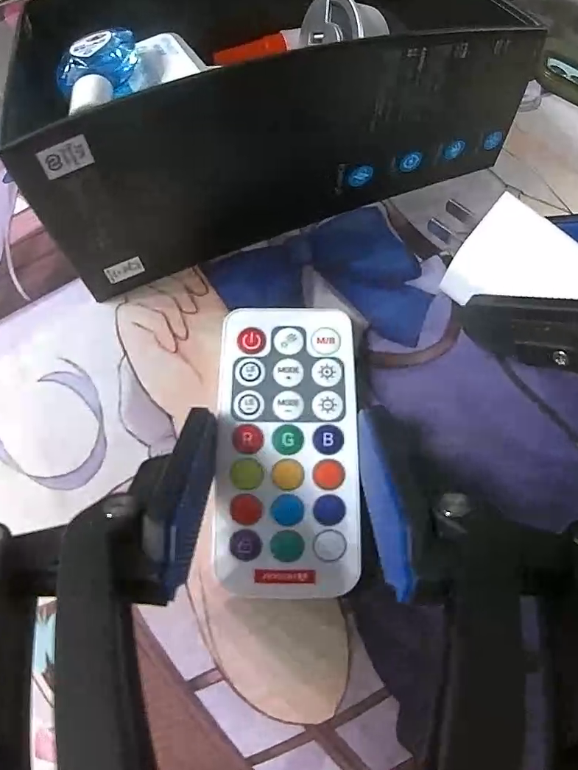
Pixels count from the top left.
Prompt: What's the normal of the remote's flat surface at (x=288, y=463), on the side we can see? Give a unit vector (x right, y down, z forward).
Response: x=0.01, y=-0.26, z=-0.97

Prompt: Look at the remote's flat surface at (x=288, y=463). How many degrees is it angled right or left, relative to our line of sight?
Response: 0°.

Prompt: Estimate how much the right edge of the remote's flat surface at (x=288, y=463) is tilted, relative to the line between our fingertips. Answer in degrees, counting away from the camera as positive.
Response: -1

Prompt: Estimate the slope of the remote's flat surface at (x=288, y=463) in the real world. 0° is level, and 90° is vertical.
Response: 3°.

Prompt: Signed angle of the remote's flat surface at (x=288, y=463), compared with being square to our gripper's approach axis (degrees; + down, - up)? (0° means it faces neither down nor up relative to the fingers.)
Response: -41

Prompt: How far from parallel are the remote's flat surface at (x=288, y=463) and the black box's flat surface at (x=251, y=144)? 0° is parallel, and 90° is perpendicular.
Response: 87°.

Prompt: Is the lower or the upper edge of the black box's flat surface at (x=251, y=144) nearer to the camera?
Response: The upper edge.

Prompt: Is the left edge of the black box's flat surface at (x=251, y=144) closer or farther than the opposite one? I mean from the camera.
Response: Closer.

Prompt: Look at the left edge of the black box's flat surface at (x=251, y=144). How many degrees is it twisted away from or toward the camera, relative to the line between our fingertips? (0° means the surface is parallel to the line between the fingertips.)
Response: Toward the camera by 24°.

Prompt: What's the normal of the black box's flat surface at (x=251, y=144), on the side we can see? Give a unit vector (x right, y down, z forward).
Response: x=0.40, y=0.87, z=-0.29

